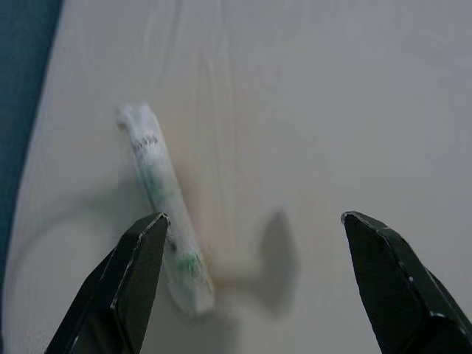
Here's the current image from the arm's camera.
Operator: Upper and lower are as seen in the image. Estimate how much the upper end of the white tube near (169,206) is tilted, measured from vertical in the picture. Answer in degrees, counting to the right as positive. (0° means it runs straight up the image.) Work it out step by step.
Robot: Ends: upper (136,102); lower (203,313)
Result: -17
